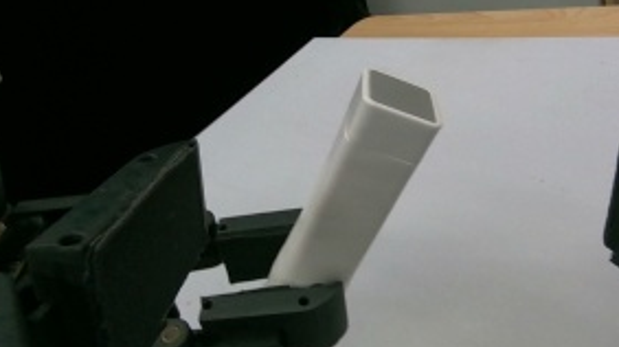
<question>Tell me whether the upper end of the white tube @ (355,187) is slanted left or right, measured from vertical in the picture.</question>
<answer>Right</answer>
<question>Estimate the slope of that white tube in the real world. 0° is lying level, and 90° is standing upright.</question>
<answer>46 degrees</answer>
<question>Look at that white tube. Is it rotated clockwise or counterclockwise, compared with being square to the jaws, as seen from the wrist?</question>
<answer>Clockwise</answer>
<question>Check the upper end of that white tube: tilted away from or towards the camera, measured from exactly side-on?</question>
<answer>Towards the camera</answer>
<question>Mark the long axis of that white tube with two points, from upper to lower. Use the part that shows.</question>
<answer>(411,82) and (296,298)</answer>
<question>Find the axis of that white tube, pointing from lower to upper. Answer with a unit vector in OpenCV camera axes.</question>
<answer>[0.34, -0.75, -0.57]</answer>
